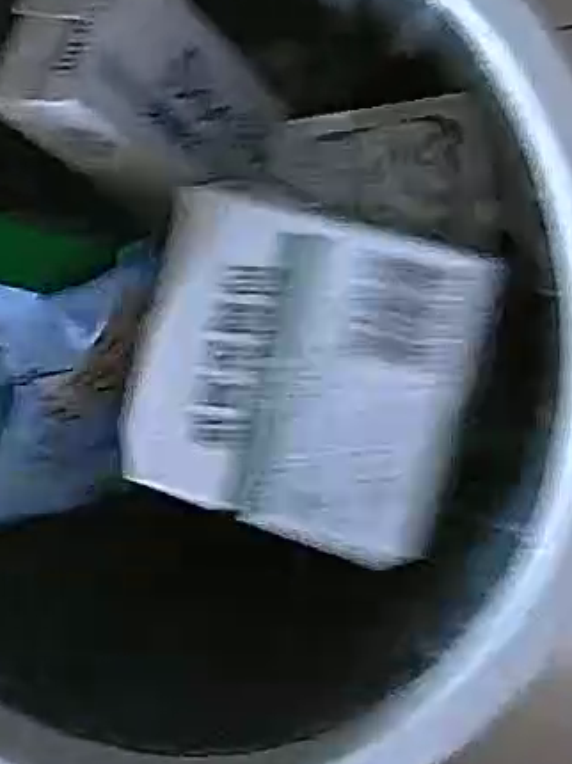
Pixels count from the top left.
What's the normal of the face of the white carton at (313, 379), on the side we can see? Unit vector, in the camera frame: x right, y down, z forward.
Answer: x=-0.22, y=0.11, z=-0.97
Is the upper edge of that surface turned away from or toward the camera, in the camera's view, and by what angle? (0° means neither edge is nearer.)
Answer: toward the camera by 6 deg
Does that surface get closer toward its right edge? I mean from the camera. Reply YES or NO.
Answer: YES
